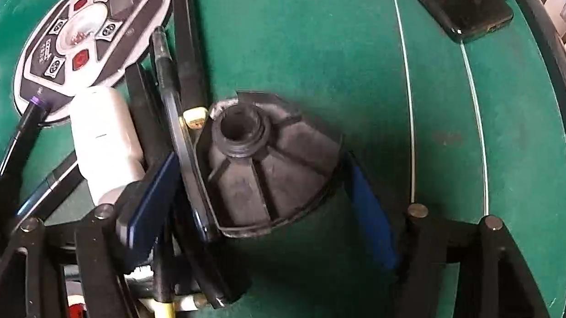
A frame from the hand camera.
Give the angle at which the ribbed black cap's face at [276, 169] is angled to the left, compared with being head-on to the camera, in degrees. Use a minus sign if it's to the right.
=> 6
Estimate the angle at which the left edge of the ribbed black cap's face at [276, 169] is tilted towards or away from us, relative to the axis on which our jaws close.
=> away by 9 degrees
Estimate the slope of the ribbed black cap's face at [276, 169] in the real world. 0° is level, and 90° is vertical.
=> 10 degrees
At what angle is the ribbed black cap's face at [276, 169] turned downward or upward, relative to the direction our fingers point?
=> up by 38 degrees
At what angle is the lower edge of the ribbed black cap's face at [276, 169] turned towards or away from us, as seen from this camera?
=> towards by 4 degrees
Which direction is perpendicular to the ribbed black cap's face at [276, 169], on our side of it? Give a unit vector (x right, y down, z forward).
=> [-0.08, -0.12, -0.99]
